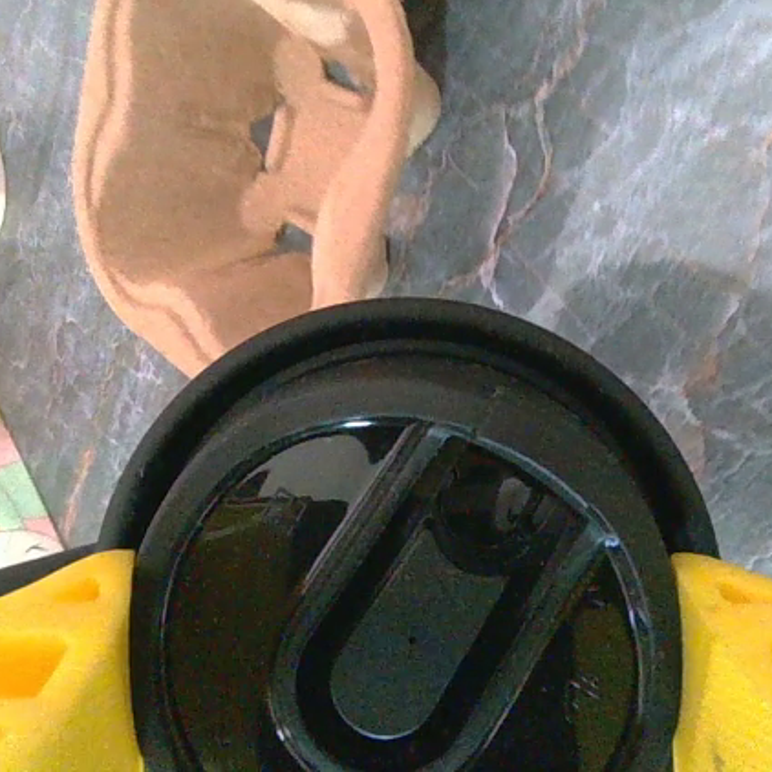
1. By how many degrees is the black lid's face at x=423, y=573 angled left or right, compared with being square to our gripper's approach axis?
5 degrees left
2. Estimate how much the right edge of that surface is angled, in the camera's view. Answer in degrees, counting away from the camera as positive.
-4
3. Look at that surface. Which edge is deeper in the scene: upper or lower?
lower
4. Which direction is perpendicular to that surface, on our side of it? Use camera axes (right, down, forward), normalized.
(-0.12, 0.14, -0.98)
